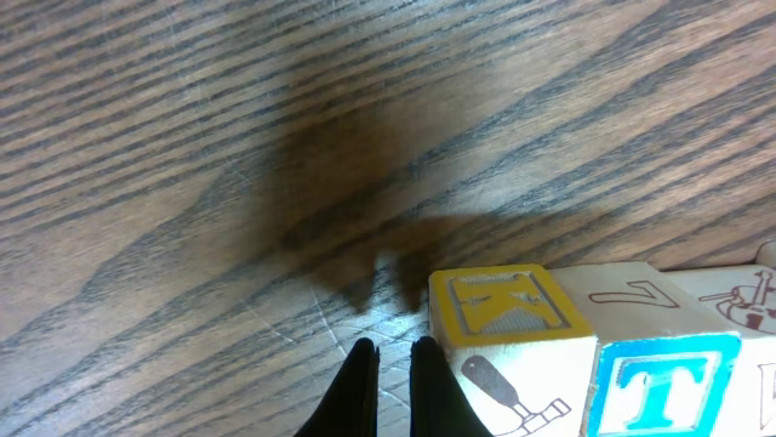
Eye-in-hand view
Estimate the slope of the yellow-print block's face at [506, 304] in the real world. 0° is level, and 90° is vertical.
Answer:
86°
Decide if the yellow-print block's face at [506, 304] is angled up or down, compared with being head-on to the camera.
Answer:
up
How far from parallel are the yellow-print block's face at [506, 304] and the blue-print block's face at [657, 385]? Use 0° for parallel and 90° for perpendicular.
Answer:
82°
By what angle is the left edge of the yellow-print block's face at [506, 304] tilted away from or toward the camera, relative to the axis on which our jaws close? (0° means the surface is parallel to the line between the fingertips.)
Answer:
4° away
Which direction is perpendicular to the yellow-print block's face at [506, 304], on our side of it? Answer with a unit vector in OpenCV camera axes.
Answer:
[-0.06, -0.90, -0.44]
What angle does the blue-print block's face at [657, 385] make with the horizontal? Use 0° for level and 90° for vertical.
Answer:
4°
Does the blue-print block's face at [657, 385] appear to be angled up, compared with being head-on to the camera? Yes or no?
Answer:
no
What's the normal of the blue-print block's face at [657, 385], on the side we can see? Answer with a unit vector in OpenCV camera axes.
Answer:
[0.04, 0.31, -0.95]
